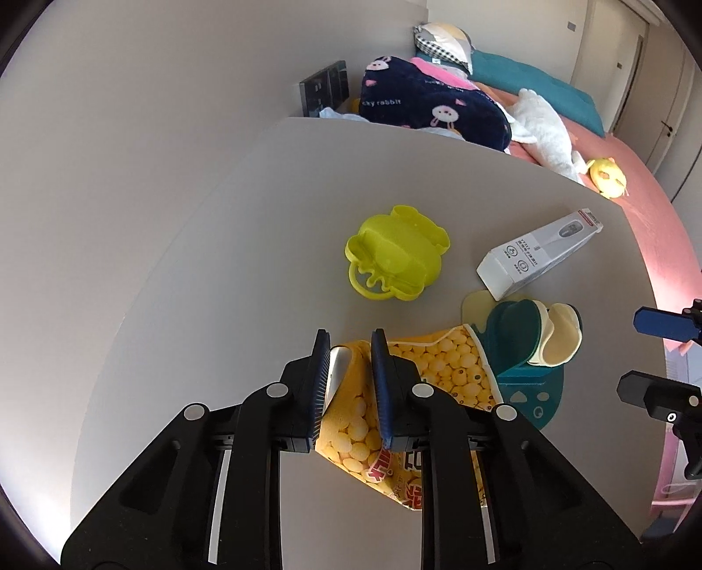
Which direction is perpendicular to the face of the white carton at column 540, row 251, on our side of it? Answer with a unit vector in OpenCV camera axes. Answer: [0.00, -0.49, -0.87]
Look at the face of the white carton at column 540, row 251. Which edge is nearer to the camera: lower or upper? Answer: lower
